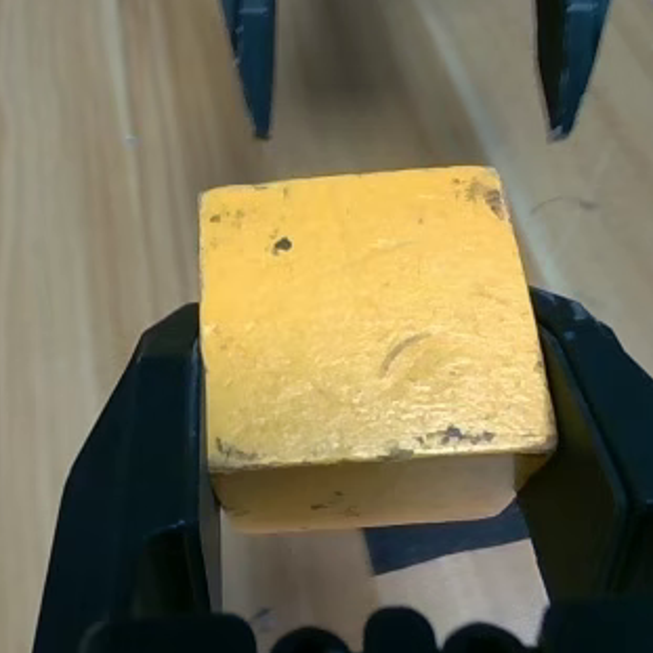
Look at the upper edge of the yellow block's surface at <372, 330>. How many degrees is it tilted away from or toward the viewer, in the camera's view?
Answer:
25 degrees away
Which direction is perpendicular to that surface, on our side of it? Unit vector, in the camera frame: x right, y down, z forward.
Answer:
[0.00, -0.42, -0.91]
